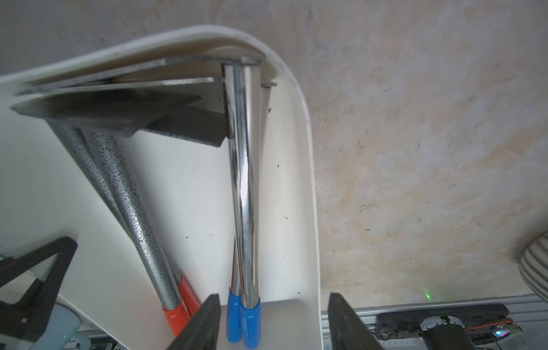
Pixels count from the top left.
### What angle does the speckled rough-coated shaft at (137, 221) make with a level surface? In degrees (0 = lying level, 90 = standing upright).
3°.

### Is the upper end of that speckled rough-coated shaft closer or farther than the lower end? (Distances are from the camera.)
Closer.

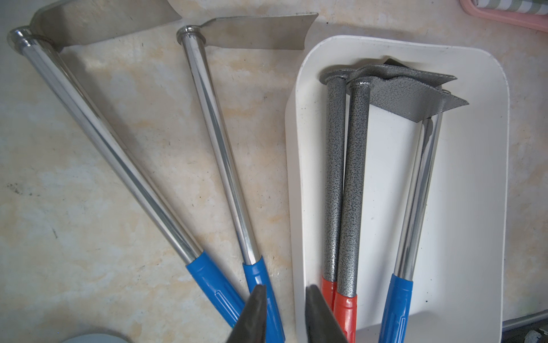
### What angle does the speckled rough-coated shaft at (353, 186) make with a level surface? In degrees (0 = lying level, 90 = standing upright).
2°.

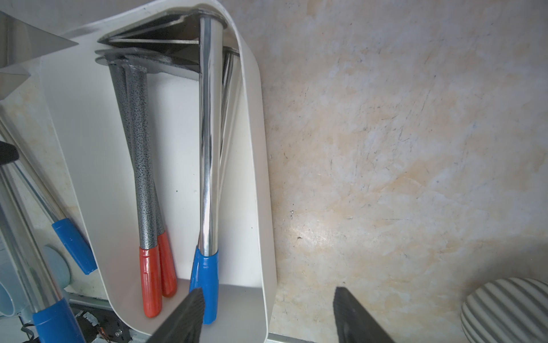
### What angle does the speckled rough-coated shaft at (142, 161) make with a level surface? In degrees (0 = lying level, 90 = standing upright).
2°.

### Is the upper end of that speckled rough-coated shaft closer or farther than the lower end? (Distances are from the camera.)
Closer.

